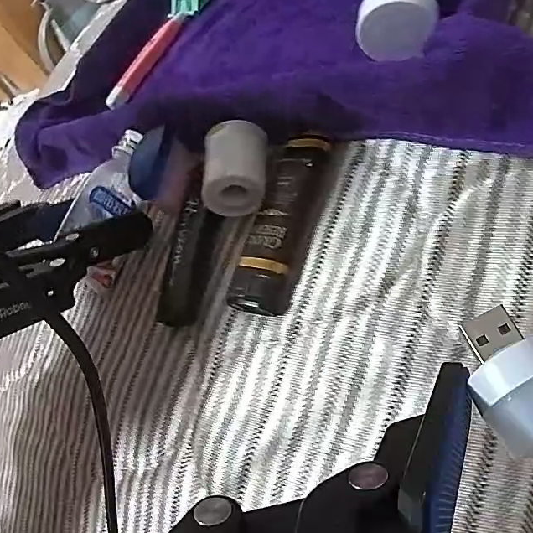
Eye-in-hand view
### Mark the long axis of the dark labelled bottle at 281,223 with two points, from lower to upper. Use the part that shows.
256,315 and 312,133

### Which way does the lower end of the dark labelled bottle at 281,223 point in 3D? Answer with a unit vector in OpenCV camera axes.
x=-0.27, y=0.91, z=-0.31

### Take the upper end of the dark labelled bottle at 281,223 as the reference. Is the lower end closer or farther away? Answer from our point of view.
Closer

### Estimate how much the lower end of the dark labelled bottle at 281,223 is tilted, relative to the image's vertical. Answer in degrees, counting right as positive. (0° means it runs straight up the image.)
-17

